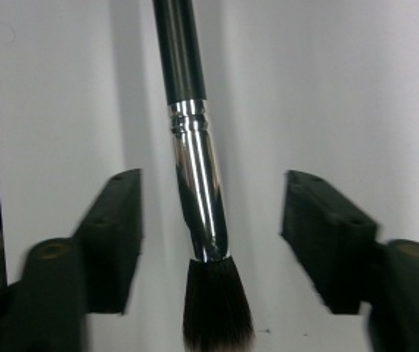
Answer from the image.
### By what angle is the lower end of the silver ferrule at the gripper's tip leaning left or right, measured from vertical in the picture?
10° right

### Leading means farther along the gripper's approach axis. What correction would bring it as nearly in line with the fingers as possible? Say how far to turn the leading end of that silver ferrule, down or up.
turn it 69° down

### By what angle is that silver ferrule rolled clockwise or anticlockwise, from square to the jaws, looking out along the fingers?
11° anticlockwise

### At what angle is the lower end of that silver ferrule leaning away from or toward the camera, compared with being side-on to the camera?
2° toward

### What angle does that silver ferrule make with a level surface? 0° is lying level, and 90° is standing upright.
6°

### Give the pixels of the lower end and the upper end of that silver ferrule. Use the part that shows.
<214, 261> and <185, 100>

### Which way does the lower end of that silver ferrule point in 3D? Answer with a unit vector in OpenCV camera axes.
(0.18, 0.98, -0.04)

